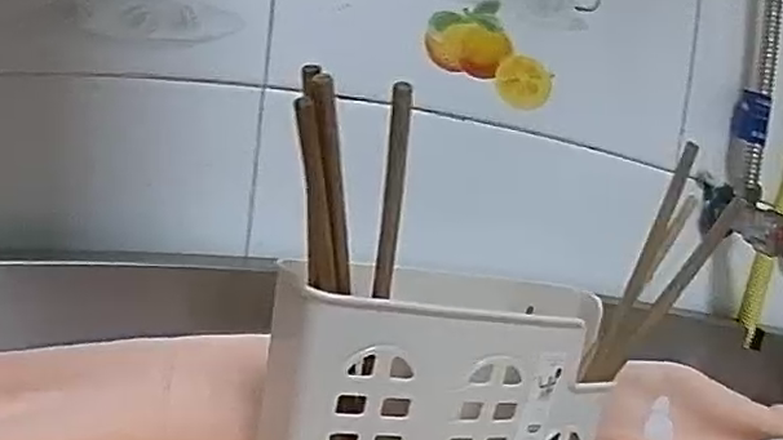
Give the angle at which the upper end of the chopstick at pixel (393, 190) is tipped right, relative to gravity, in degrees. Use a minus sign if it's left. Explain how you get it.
Ends: upper (403, 82); lower (380, 298)
Axis, lower to upper (right, down, forward): x=0.12, y=-0.88, z=-0.47
Up: x=0.19, y=-0.97, z=-0.16
Result: -3
